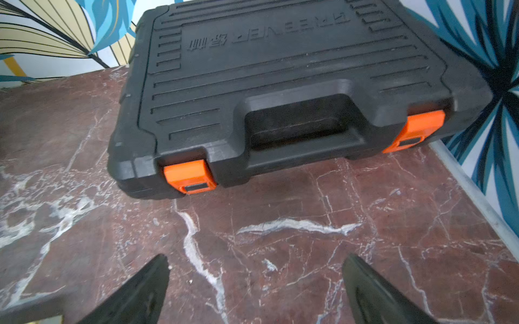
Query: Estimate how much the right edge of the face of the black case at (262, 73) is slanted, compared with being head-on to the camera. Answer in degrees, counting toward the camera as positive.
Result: 4
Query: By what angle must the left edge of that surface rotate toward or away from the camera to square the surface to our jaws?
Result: turn it toward the camera by 4 deg
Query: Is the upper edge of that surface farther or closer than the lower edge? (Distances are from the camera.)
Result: farther
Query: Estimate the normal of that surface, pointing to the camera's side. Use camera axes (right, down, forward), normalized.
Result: x=-0.04, y=-0.47, z=-0.88
